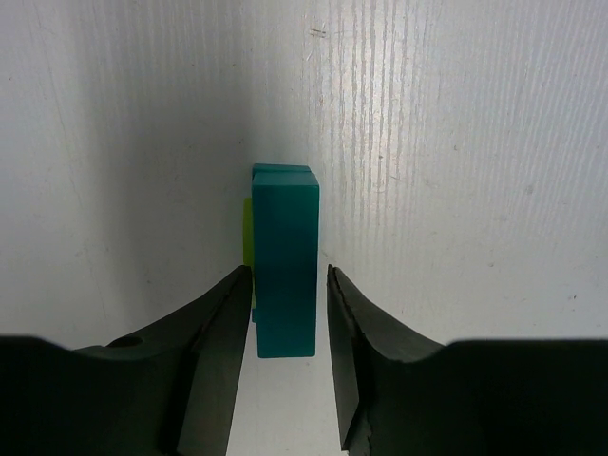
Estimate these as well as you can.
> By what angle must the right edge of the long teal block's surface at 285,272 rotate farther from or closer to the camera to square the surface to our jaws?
turn it 5 degrees closer to the camera
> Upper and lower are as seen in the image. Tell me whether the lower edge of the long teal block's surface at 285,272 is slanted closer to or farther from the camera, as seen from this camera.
farther
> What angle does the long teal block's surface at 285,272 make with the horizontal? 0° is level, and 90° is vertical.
1 degree
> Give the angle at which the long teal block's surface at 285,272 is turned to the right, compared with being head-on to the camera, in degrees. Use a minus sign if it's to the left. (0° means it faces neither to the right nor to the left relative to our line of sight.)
2
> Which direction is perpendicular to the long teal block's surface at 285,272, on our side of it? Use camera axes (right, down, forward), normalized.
(0.07, 0.33, -0.94)
